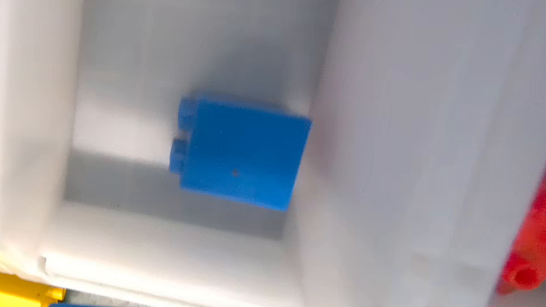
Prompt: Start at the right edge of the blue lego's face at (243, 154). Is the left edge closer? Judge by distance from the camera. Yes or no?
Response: Yes

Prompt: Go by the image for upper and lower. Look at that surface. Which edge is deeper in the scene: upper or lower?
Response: The lower edge

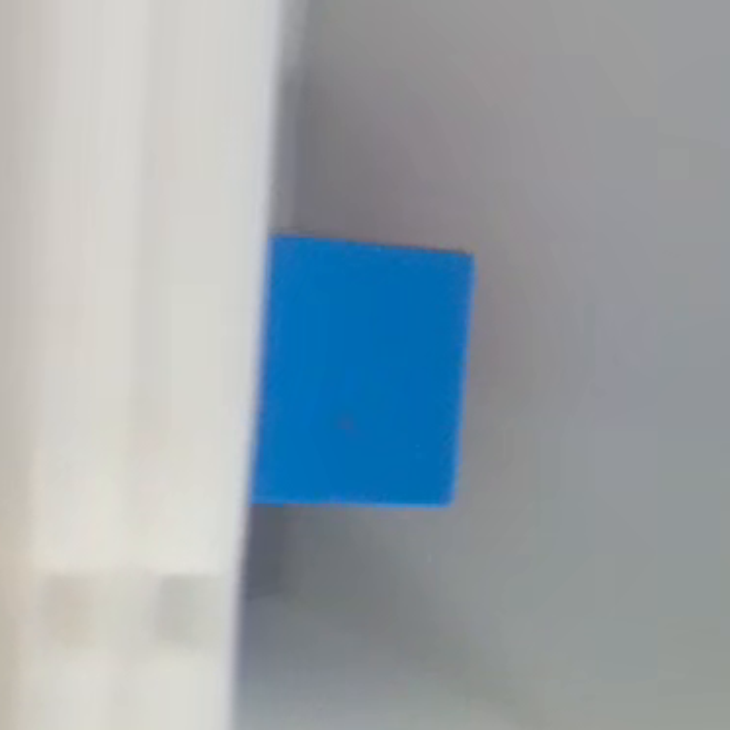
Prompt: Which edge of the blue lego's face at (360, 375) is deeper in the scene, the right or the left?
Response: The right edge

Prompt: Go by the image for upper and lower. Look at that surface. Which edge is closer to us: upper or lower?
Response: The upper edge

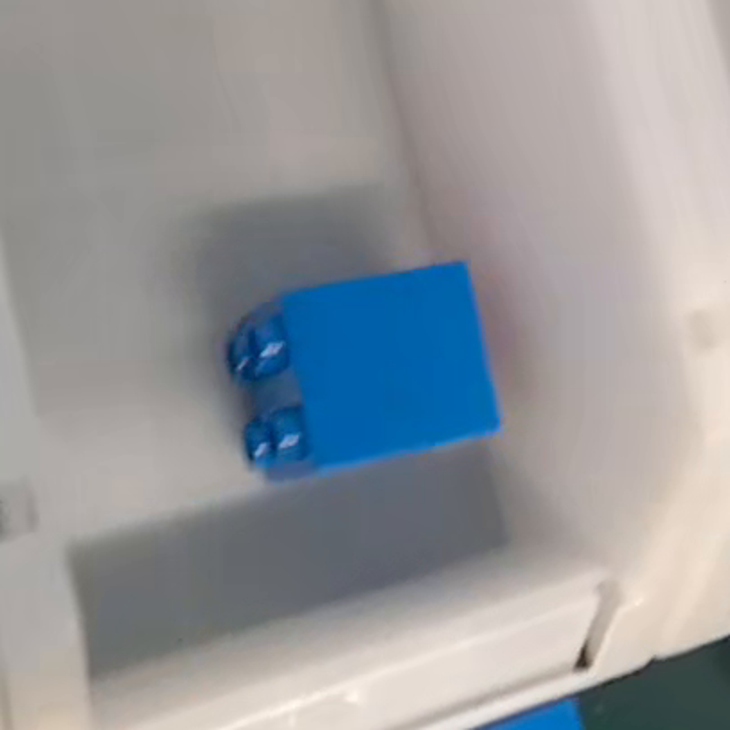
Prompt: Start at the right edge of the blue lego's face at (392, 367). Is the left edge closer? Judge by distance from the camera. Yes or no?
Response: Yes

